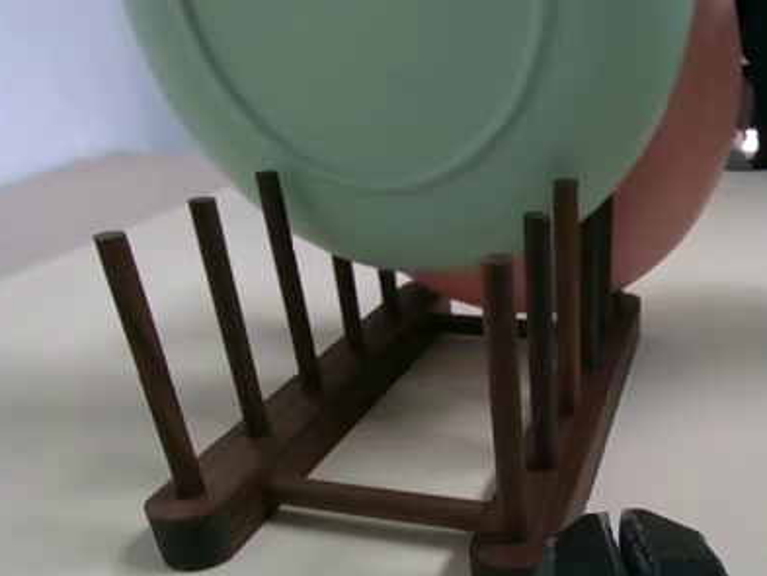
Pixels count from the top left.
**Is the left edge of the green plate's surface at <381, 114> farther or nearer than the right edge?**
Farther

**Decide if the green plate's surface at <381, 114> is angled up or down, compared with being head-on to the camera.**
Down

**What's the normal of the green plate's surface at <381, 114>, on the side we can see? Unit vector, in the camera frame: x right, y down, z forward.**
[-0.42, 0.34, -0.84]

